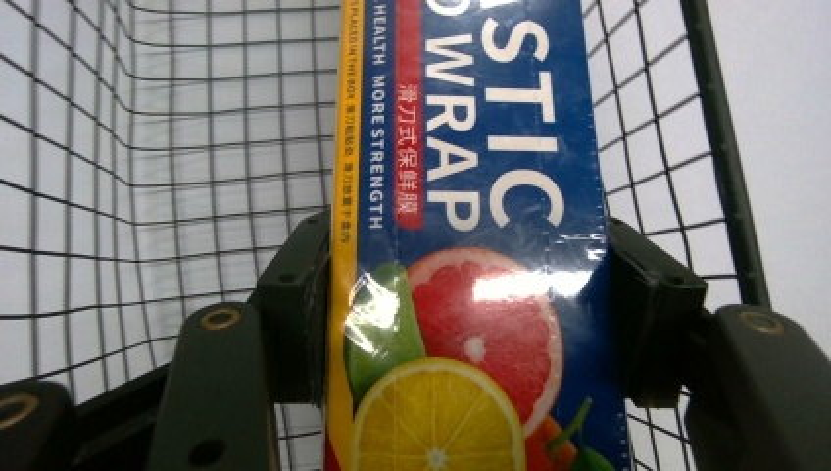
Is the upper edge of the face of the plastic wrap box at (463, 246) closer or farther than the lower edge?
farther
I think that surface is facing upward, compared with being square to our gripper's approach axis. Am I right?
yes
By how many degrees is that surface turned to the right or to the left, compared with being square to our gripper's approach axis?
to the right by 1 degree
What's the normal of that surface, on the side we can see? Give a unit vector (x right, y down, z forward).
[0.01, -0.22, -0.98]
